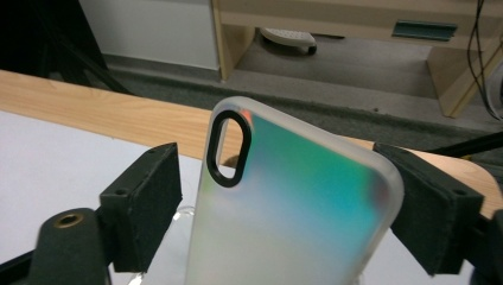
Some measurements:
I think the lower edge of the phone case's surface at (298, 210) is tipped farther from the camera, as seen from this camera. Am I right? yep
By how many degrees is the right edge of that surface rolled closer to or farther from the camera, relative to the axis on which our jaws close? closer by 31°
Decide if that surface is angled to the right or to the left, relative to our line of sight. left
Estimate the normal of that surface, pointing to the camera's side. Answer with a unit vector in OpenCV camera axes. [-0.50, 0.26, -0.82]
